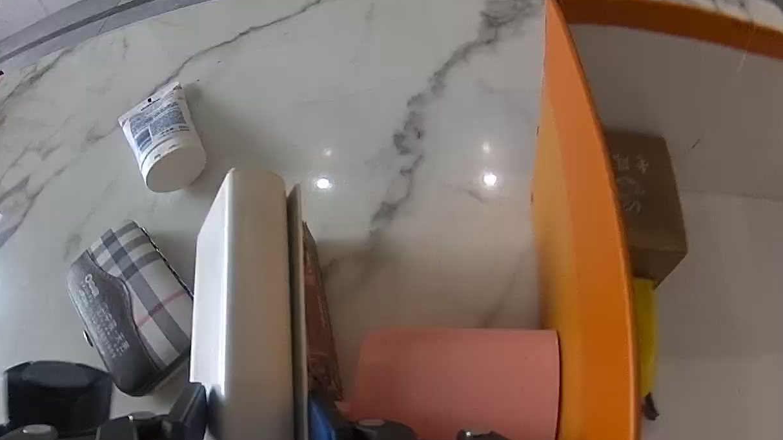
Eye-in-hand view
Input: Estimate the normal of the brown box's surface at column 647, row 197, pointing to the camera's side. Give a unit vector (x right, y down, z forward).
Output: [-0.13, -0.46, -0.88]
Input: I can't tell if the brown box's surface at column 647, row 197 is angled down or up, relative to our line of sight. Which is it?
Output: up
